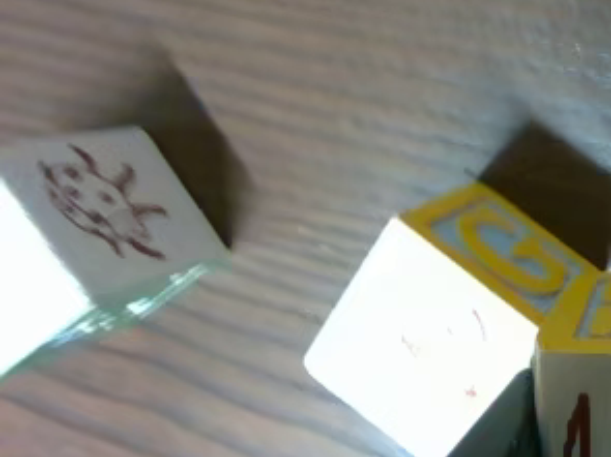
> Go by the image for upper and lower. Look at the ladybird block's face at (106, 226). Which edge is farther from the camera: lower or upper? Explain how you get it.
Normal (right, down, forward): x=0.61, y=-0.47, z=-0.64
Result: upper
